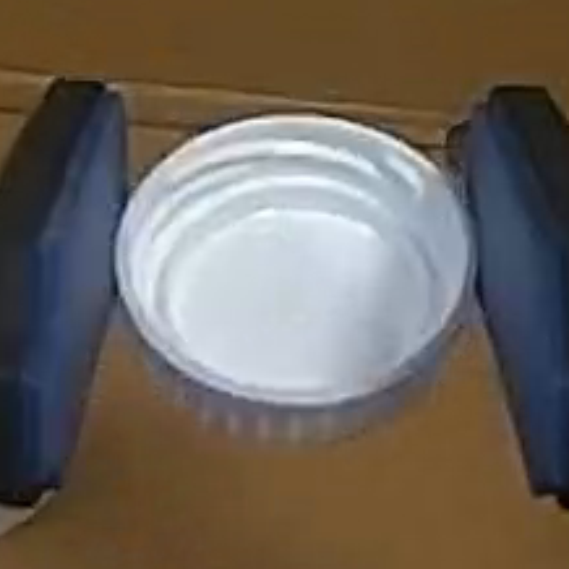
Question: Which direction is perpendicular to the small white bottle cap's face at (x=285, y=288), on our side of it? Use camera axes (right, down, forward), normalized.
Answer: [0.03, -0.32, -0.95]

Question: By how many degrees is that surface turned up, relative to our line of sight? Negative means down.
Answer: 18

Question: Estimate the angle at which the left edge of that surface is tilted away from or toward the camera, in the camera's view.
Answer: 2° toward

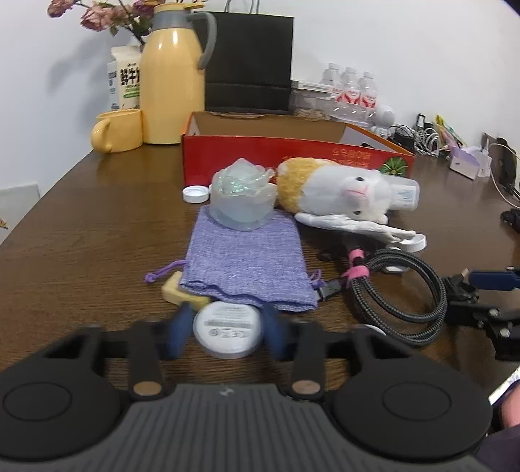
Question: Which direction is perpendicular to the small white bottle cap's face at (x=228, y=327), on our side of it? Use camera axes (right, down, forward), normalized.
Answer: [0.15, -0.75, -0.65]

